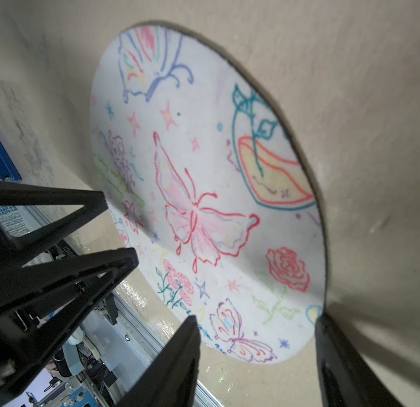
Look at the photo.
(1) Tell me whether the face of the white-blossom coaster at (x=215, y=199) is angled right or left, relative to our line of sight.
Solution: left
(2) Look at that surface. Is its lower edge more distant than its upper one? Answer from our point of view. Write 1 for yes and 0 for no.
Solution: 1
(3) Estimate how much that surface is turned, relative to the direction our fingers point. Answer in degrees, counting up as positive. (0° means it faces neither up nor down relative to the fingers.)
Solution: -4
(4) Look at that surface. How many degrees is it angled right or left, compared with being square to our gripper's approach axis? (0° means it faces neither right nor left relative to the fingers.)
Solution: left by 33 degrees
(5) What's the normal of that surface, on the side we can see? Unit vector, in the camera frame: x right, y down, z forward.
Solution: x=-0.69, y=0.43, z=-0.59
